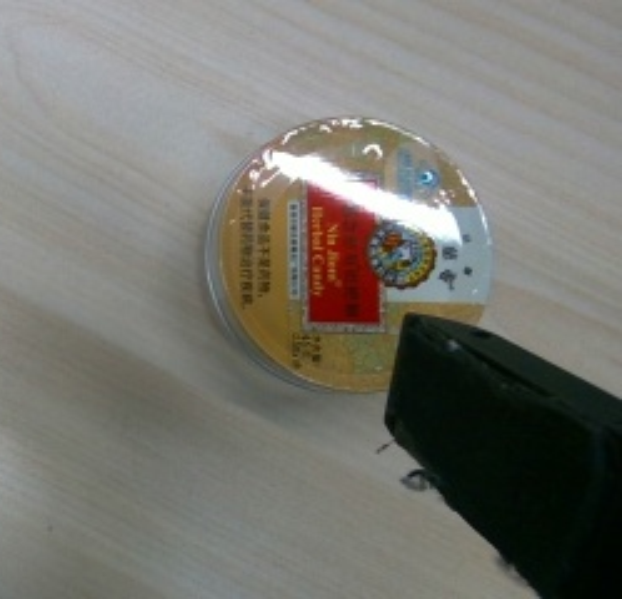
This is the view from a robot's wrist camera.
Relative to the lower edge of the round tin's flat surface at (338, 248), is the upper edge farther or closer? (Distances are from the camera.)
Farther

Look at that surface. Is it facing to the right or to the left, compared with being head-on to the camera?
Right

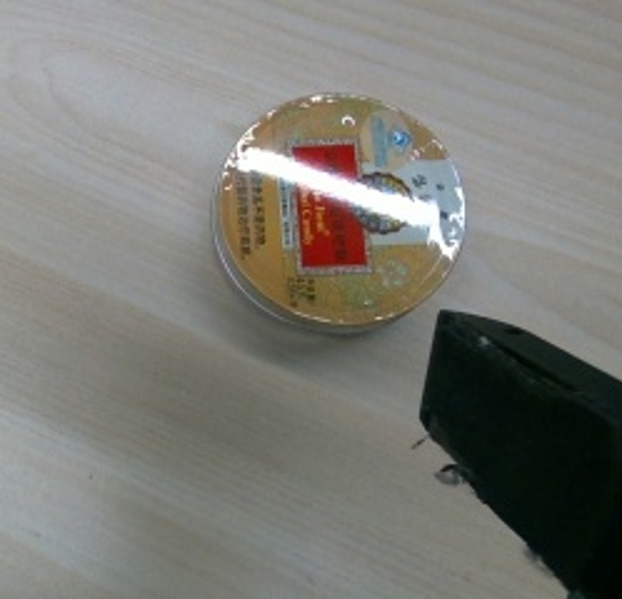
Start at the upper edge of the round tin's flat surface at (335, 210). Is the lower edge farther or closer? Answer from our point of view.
Closer

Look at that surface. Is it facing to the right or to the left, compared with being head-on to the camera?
Right

